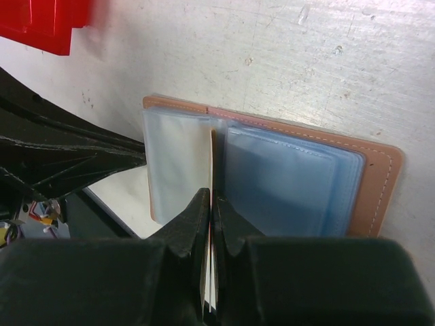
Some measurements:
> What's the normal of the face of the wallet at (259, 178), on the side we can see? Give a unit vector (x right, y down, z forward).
[-0.63, 0.29, -0.72]
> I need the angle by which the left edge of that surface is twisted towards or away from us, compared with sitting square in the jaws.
40° away
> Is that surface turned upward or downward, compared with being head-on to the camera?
down
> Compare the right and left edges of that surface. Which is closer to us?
right
